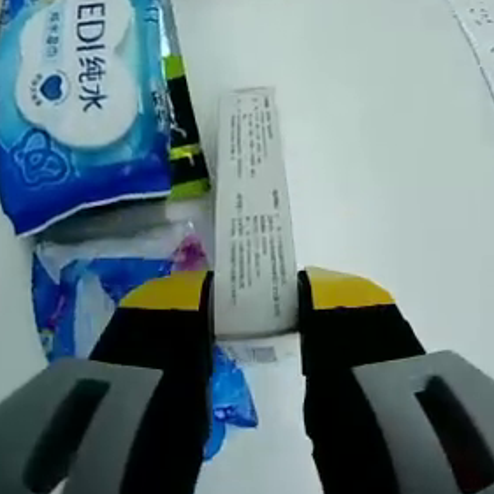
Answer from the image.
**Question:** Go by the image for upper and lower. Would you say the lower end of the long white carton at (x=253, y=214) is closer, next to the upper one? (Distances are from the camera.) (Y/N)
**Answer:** Y

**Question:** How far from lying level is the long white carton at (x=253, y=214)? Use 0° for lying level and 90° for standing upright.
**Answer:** 32 deg

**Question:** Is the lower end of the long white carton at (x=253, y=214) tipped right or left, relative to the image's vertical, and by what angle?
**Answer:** 3 deg right

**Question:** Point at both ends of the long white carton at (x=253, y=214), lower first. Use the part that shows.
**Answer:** (x=259, y=339) and (x=247, y=87)

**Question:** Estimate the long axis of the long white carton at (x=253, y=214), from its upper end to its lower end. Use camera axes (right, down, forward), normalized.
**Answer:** x=0.02, y=0.86, z=-0.52

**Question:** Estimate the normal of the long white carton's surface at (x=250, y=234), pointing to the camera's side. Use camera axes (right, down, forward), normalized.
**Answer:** x=0.00, y=-0.52, z=-0.85

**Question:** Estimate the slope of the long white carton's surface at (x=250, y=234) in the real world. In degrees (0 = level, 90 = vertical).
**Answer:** 32 deg

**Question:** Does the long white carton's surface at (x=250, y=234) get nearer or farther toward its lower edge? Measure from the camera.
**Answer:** Nearer

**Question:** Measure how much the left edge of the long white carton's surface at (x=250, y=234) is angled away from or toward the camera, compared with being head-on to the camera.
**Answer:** 1 deg toward

